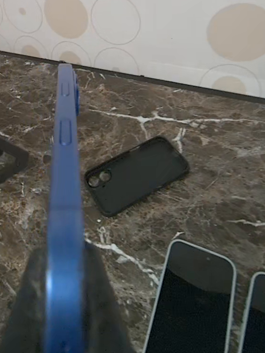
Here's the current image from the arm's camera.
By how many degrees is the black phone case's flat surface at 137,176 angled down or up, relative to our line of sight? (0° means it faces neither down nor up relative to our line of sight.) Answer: up by 35°
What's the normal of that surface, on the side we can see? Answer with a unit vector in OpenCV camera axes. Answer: x=-0.01, y=-0.57, z=-0.82
